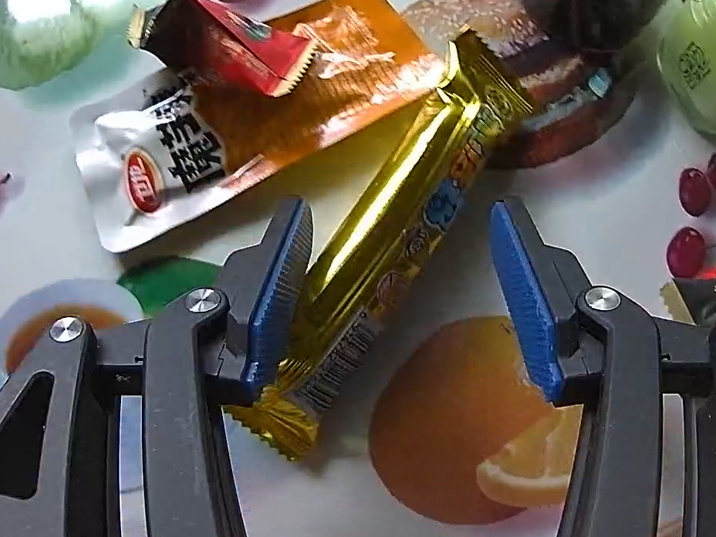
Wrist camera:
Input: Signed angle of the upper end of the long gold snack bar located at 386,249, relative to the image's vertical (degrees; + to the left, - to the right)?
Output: -32
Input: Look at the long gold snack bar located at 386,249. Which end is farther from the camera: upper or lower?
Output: The upper end.
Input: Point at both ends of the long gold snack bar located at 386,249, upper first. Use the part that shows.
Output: 503,48 and 260,440
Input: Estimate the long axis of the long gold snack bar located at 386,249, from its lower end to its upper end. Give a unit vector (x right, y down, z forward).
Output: [0.53, -0.84, 0.14]
